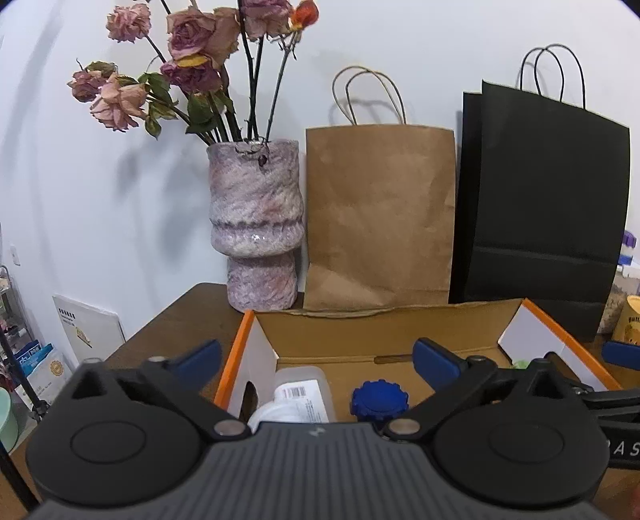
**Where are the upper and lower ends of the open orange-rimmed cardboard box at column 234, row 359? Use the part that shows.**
column 250, row 310 and column 220, row 407

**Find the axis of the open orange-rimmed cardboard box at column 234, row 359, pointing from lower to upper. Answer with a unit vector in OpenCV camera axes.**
x=-0.03, y=-0.36, z=0.93

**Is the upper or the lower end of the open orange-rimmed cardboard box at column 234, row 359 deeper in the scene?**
the upper end

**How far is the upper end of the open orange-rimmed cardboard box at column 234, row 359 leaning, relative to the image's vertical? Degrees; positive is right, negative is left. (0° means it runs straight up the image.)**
17

